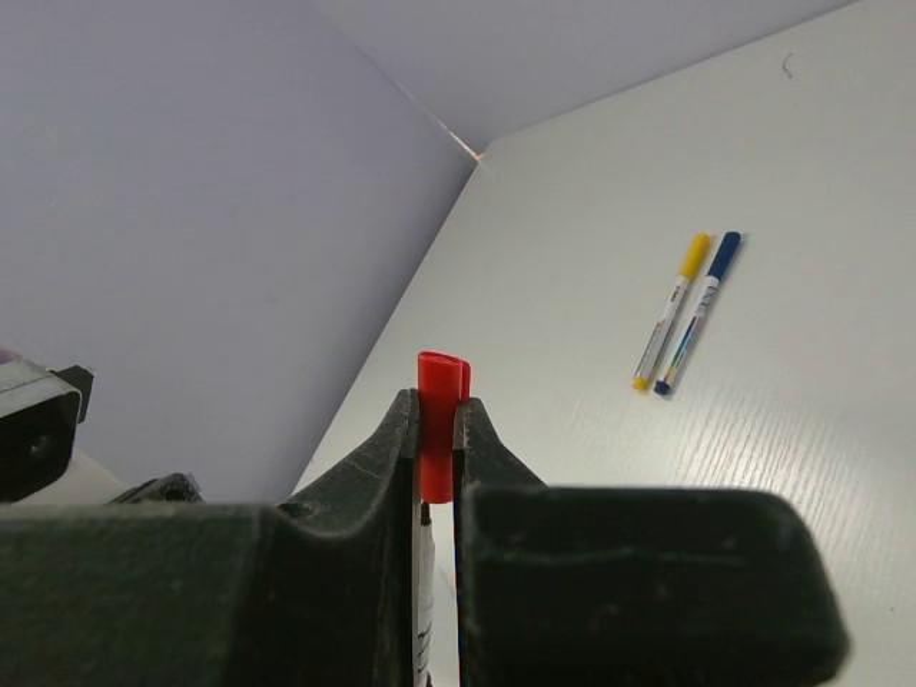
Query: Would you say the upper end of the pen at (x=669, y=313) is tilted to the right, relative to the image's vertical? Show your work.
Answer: Ends: upper (x=704, y=233); lower (x=635, y=389)
Result: yes
